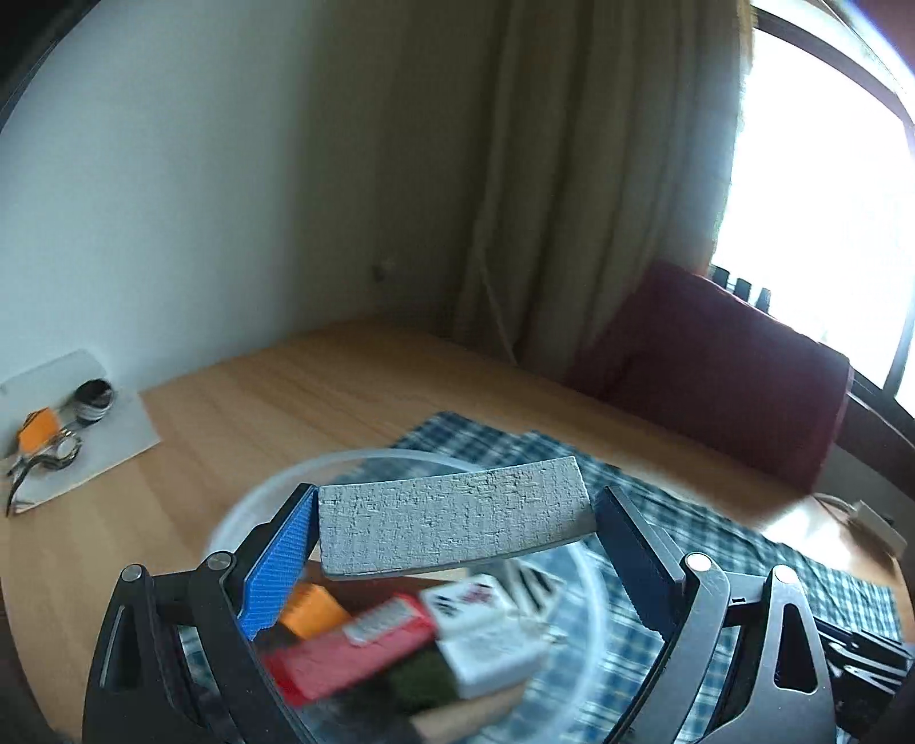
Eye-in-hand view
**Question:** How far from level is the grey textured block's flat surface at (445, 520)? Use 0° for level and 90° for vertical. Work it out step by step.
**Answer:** Normal (right, down, forward): (0.02, -0.68, -0.73)
Up: (0.18, -0.90, -0.41)
Result: 25°.

